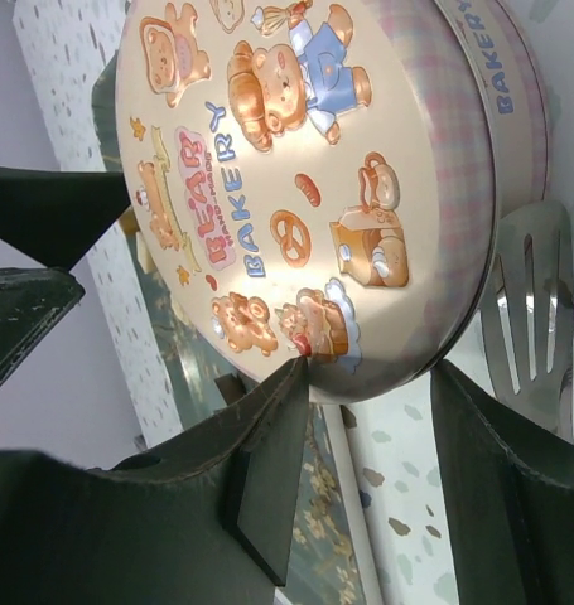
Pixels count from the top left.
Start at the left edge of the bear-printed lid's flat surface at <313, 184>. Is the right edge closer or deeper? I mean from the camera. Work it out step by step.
Normal (right, down, forward): x=-0.73, y=0.31, z=-0.61
Result: closer

